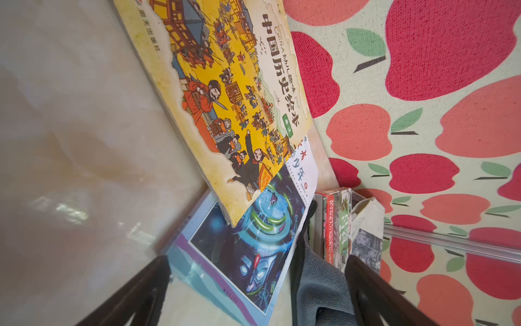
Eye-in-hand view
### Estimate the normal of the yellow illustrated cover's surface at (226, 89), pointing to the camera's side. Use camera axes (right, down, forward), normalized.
(0.77, -0.06, -0.63)

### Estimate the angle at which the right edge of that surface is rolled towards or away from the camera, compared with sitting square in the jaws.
50 degrees away from the camera.

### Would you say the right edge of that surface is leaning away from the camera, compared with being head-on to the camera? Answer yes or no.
Yes.

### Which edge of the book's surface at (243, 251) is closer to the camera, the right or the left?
The left edge.

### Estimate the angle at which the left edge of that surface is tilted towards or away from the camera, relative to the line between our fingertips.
52 degrees towards the camera.

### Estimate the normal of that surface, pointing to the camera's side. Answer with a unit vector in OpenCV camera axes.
(0.80, 0.02, -0.60)

